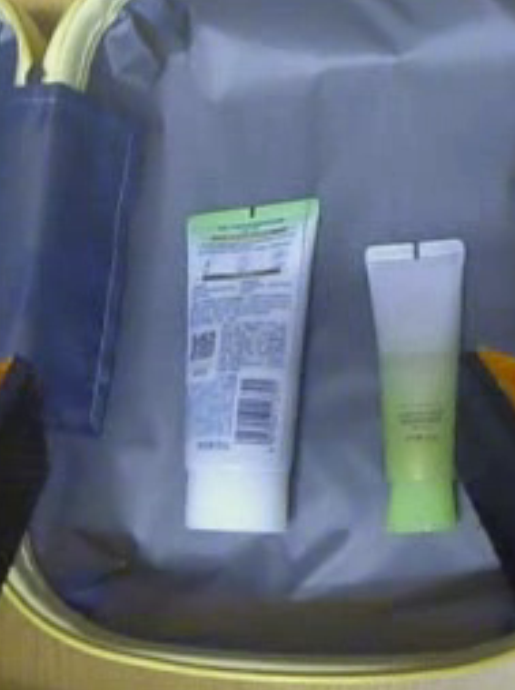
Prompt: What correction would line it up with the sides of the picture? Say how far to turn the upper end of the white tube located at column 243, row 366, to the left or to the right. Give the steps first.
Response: Ends: upper column 252, row 197; lower column 233, row 532
Result: turn it 3 degrees left

